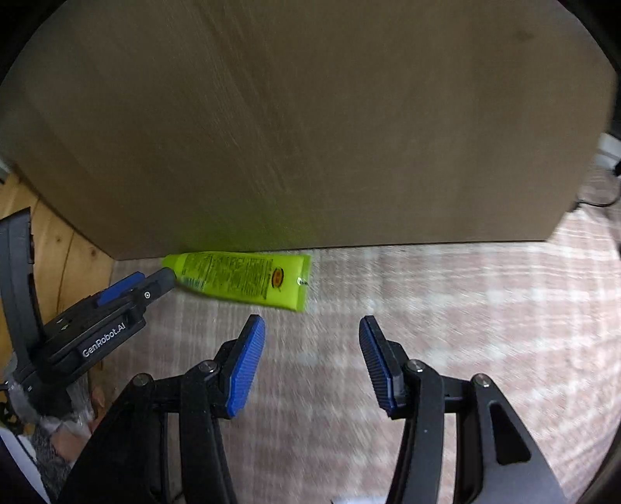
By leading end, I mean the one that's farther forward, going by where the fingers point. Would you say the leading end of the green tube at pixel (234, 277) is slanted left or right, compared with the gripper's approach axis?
Left
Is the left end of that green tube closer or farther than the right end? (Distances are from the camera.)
Farther
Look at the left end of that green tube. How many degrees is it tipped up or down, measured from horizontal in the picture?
Up by 8 degrees
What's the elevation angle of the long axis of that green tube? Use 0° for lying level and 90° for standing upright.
4 degrees
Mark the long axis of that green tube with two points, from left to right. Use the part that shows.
(161, 265) and (308, 287)
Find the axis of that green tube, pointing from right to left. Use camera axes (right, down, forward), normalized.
(-0.96, -0.07, 0.28)
